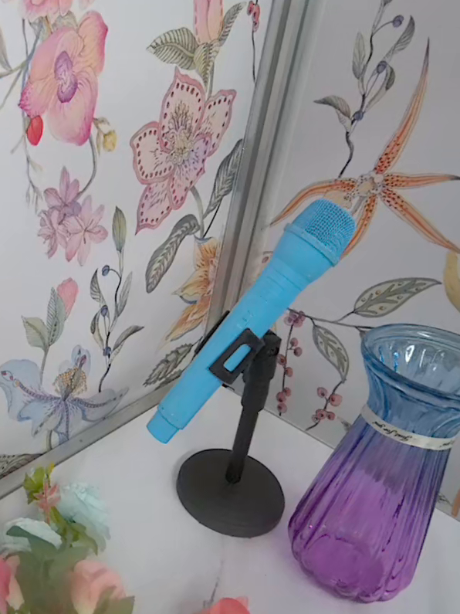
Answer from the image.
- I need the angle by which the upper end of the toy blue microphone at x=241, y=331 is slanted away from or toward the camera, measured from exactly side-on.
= toward the camera by 3 deg
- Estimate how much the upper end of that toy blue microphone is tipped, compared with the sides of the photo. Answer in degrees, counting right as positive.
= 39
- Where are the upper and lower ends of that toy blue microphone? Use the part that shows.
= x=342, y=208 and x=154, y=436
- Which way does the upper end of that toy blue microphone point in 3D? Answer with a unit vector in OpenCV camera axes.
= [0.62, -0.78, -0.04]
